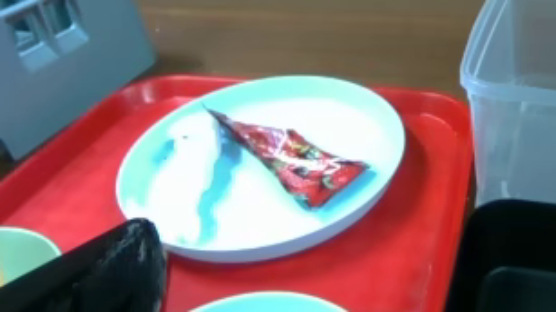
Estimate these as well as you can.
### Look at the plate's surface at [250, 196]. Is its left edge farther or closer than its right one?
Farther.

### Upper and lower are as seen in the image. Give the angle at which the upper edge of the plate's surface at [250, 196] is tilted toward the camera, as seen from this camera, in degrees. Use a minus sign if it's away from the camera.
-49

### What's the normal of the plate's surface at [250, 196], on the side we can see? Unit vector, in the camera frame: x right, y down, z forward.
(-0.19, -0.78, -0.60)

